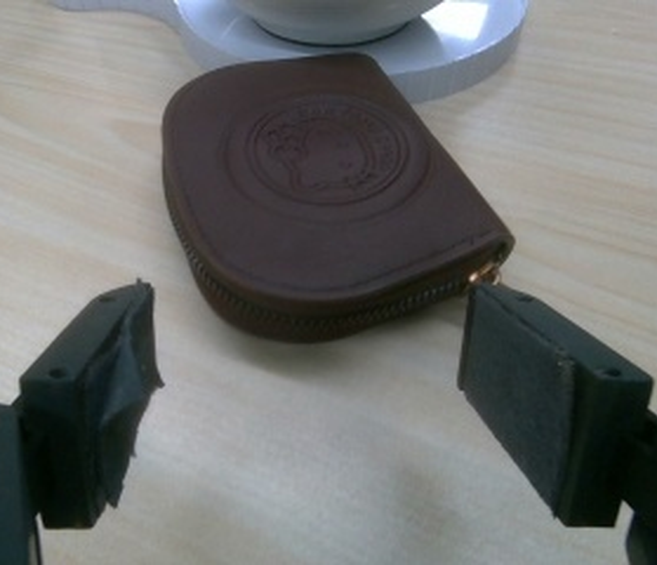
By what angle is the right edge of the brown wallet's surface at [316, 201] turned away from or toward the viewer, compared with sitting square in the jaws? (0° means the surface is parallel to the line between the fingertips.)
toward by 3°
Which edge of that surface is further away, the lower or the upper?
upper
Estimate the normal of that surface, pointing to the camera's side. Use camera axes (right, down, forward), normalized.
x=0.06, y=-0.59, z=-0.81
